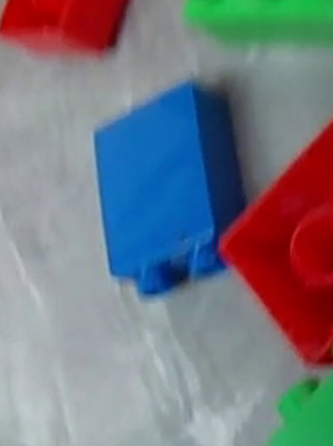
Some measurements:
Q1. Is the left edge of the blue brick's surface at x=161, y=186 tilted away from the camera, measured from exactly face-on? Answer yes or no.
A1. Yes.

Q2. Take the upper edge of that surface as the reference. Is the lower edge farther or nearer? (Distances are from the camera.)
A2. Nearer.

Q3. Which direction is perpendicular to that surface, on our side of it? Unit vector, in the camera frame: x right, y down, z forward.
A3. (-0.61, -0.17, -0.77)

